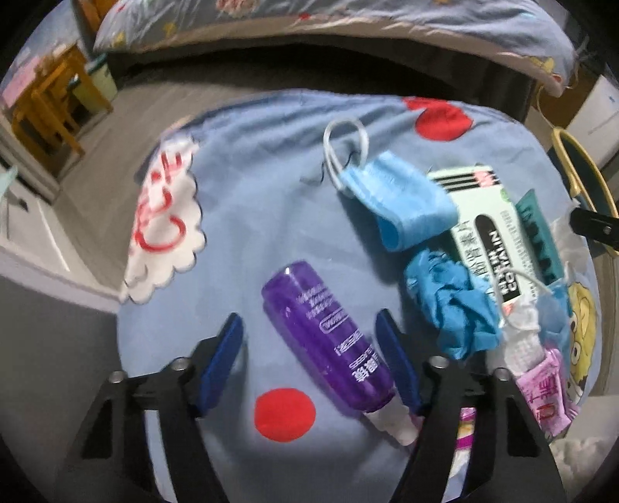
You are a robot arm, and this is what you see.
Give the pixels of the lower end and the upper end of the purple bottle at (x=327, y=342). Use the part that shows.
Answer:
(x=377, y=411) and (x=278, y=271)
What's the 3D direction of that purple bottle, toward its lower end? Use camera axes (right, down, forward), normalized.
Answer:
[0.56, 0.79, -0.26]
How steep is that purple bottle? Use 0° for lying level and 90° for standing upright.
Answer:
2 degrees
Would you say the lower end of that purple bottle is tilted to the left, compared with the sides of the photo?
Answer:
no
